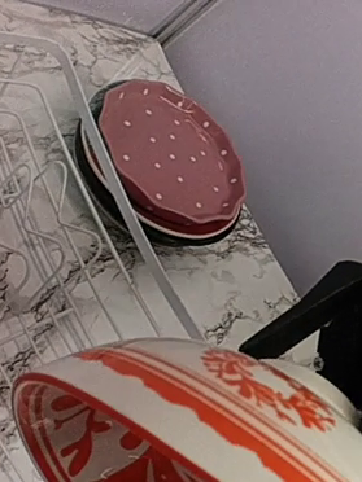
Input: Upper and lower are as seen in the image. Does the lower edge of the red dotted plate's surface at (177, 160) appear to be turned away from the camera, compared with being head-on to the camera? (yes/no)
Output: no
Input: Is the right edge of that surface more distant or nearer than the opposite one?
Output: more distant
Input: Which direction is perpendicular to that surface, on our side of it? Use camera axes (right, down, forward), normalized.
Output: (0.56, -0.51, -0.66)
